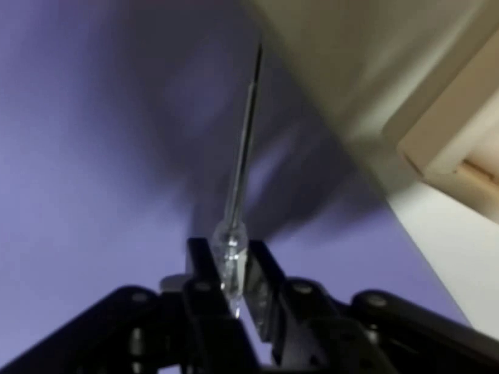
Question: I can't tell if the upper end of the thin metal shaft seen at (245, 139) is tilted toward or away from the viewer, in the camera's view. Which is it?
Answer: Toward

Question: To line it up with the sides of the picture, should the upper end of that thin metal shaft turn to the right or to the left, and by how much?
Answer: Turn it left by 9 degrees

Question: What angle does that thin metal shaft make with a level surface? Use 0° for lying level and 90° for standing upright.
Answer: 3 degrees

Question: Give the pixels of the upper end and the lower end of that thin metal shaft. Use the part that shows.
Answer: (261, 42) and (231, 228)

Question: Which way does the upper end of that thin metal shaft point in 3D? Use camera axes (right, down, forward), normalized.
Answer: [0.15, -0.93, -0.34]

